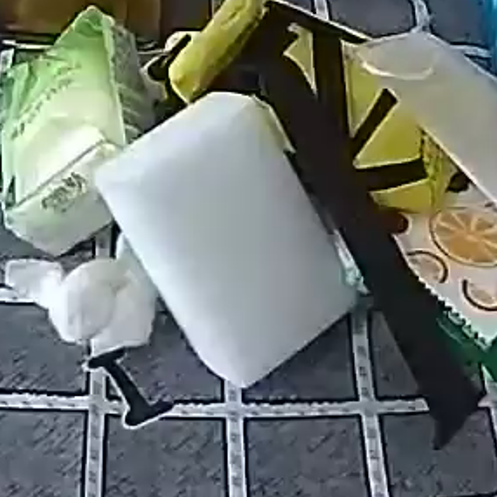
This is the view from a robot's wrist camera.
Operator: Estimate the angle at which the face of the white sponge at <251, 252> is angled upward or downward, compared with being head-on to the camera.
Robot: Down by 13°.
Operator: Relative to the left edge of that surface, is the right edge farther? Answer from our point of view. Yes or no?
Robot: Yes.
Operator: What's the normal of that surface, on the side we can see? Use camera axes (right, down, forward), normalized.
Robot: x=0.44, y=0.20, z=-0.87
